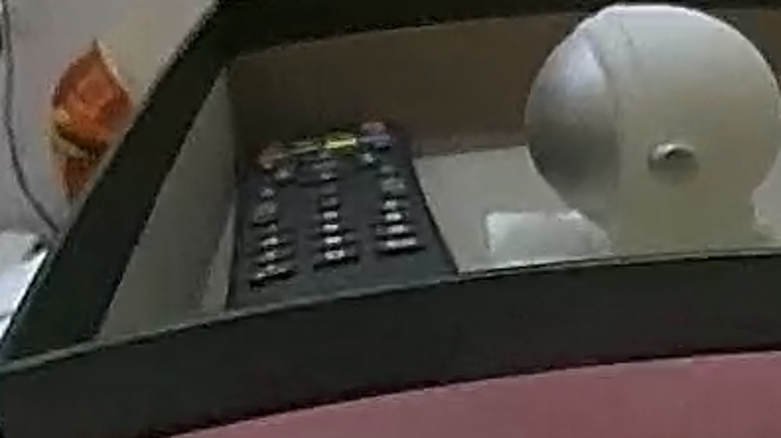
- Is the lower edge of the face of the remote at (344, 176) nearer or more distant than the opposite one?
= nearer
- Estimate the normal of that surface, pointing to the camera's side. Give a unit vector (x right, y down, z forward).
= x=-0.11, y=-0.94, z=-0.31
